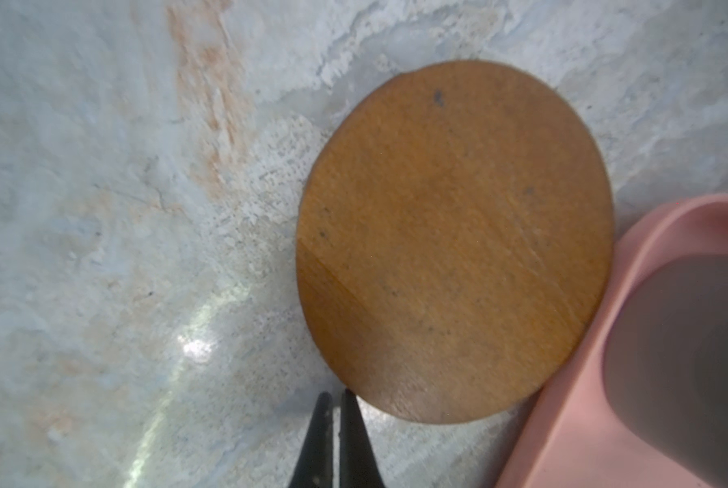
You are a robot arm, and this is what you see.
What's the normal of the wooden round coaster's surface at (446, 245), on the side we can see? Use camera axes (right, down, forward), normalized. (0.21, 0.11, -0.97)
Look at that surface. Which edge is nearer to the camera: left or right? left
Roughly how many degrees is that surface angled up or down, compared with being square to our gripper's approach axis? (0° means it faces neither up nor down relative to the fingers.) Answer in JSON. {"direction": "up", "degrees": 19}
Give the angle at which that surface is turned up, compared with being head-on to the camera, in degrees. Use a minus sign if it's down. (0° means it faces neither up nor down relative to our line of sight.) -8
